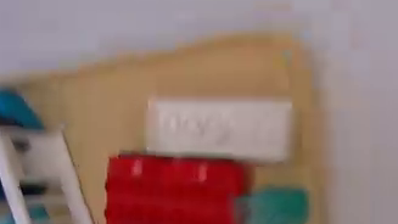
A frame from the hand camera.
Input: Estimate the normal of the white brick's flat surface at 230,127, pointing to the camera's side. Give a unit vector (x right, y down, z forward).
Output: [-0.61, -0.19, -0.77]
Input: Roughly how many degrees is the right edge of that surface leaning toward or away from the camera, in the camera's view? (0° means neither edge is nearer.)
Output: Toward by 35 deg
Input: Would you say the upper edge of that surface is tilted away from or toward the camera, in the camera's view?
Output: Away
